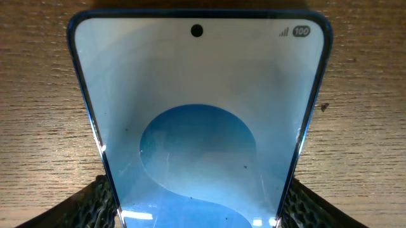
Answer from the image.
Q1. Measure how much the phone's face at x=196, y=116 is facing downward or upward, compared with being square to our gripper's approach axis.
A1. Down by 1 degree

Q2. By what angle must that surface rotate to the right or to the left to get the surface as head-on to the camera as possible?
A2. Turn it right by 3 degrees

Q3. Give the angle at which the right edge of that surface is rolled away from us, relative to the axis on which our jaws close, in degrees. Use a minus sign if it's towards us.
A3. -1

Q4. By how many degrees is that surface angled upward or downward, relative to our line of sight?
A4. Down by 28 degrees

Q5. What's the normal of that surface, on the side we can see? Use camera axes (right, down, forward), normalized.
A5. [-0.02, 0.45, -0.89]

